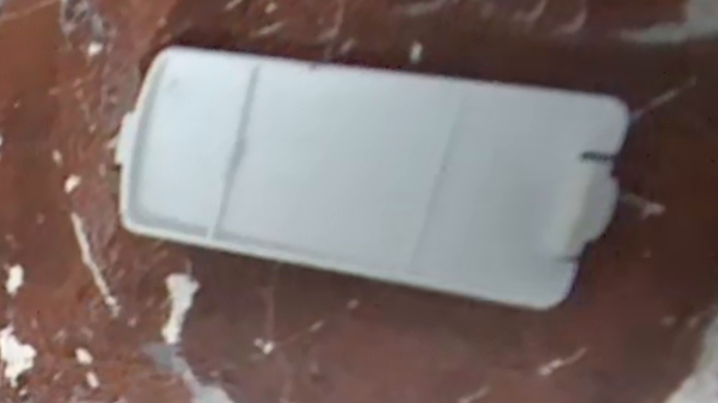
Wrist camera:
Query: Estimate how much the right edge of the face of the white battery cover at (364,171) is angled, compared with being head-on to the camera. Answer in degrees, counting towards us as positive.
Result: 8
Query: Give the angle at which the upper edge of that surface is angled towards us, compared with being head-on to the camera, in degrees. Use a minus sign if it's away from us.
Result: 2
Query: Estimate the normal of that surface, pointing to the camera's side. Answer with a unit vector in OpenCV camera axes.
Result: [-0.14, 0.06, -0.99]
